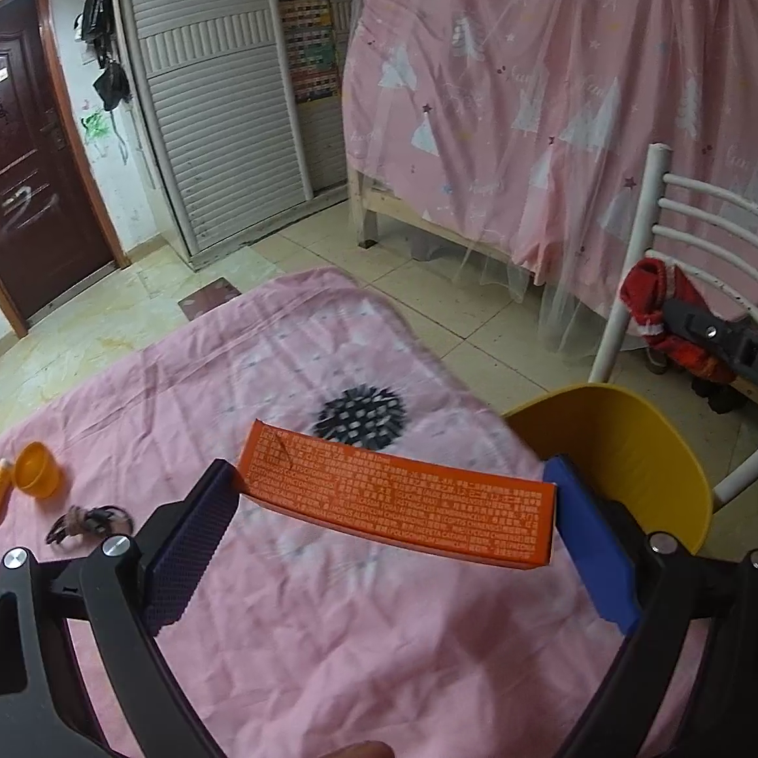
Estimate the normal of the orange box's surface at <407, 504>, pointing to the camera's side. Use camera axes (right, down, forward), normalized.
(-0.08, -0.51, -0.86)
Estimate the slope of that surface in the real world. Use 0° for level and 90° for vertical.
11°.
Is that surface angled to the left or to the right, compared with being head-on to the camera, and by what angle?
1° left.
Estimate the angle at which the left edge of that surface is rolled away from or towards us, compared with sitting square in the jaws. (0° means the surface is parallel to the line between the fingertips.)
4° away.
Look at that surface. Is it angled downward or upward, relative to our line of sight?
Up.
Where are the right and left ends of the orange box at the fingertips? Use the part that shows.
<556, 532> and <241, 455>
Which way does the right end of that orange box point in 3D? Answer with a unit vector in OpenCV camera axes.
(0.96, 0.20, -0.21)
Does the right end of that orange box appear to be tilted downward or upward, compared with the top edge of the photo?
Down.
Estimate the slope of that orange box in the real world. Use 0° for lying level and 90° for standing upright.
5°.
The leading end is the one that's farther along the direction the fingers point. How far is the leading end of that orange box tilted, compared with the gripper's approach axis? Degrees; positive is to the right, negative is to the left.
-75
